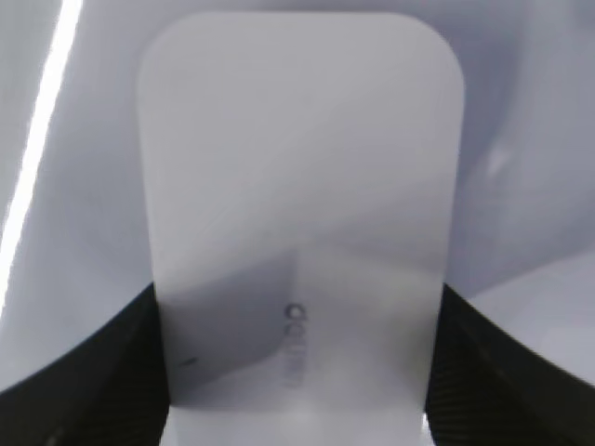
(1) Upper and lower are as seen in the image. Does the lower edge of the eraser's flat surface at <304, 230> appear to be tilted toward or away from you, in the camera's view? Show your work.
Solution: Normal (right, down, forward): [-0.02, 0.35, -0.94]
Result: Away
